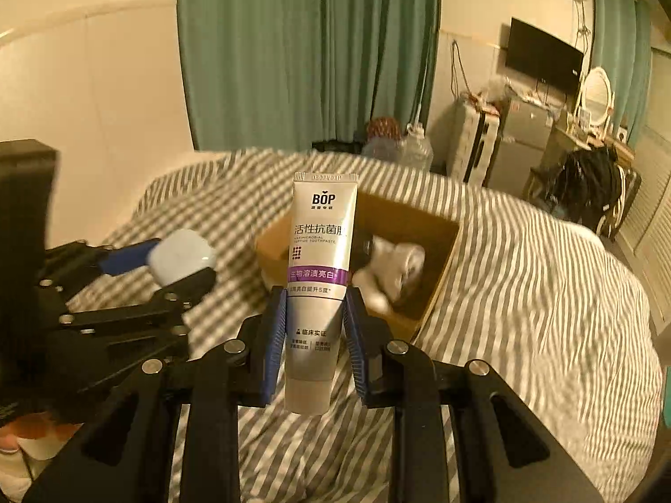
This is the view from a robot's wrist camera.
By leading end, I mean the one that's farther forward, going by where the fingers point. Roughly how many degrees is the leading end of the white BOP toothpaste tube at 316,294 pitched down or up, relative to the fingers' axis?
up by 67 degrees

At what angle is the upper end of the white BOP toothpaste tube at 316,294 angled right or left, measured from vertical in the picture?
right by 5 degrees

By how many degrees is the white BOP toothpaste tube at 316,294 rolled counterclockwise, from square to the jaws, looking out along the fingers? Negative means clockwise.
-6

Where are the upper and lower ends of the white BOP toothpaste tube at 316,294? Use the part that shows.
328,171 and 304,415

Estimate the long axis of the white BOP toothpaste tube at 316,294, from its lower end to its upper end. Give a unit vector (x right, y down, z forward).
(0.09, -0.99, 0.06)

